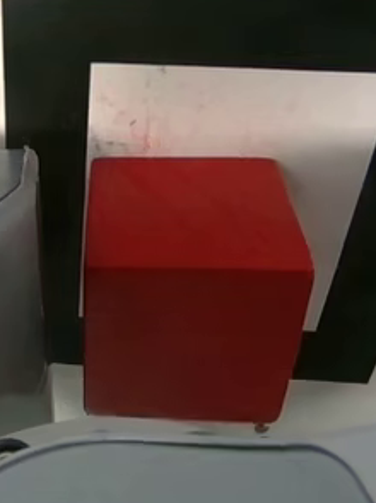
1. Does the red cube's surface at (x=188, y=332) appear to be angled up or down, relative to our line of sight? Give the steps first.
Normal (right, down, forward): (0.09, 0.57, -0.82)
Result: down
